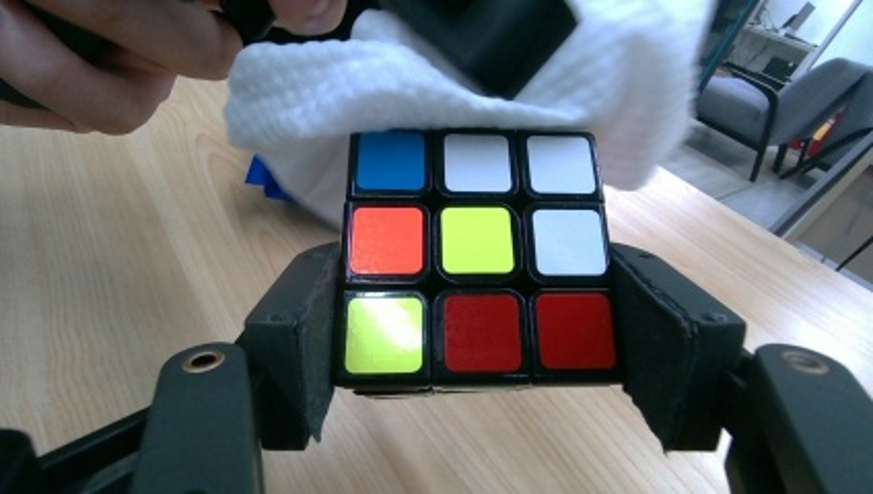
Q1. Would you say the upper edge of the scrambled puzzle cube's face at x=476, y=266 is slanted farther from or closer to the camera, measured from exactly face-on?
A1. Farther from the camera

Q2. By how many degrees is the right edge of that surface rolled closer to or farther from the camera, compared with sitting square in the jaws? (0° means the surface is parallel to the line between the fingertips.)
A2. 2 deg farther from the camera

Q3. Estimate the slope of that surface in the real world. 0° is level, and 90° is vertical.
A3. 39 deg

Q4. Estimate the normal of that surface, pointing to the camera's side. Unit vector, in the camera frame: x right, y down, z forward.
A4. x=0.05, y=-0.28, z=-0.96

